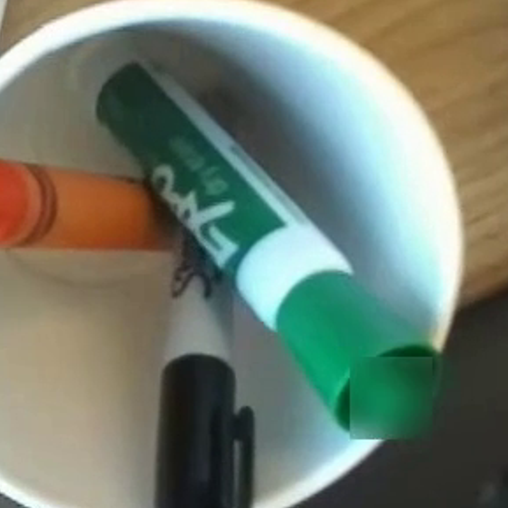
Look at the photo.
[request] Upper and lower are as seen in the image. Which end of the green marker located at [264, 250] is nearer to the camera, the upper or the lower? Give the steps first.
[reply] Ends: upper [110, 77]; lower [425, 430]
Axis, lower to upper (right, down, forward): x=-0.47, y=-0.55, z=0.69
Result: the lower end
